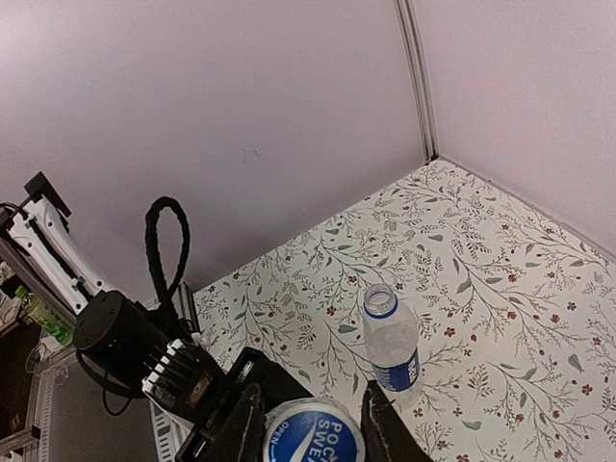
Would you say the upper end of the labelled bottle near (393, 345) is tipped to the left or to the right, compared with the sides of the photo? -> left
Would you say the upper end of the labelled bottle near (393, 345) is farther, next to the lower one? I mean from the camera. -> nope
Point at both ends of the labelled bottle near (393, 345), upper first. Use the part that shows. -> (375, 284) and (409, 406)
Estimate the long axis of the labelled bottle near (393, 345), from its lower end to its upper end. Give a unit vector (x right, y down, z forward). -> (-0.34, -0.79, -0.51)
